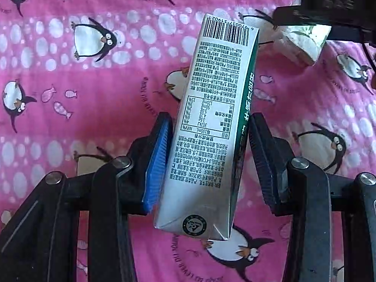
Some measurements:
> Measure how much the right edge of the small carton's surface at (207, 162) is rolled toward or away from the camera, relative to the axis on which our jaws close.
2 degrees away.
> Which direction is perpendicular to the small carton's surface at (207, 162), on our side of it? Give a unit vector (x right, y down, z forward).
(-0.03, -0.21, -0.98)
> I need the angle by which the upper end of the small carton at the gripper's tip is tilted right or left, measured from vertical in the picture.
10 degrees right.
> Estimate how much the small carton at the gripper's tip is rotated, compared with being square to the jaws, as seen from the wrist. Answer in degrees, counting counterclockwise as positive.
-13
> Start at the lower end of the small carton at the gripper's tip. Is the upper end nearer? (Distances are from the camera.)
Nope.
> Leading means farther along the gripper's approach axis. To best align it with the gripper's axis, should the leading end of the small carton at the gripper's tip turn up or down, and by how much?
Turn it 45 degrees down.
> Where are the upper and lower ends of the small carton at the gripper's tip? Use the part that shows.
(229, 17) and (191, 237)
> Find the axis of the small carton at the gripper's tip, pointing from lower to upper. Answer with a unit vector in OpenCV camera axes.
(0.20, -0.96, 0.18)
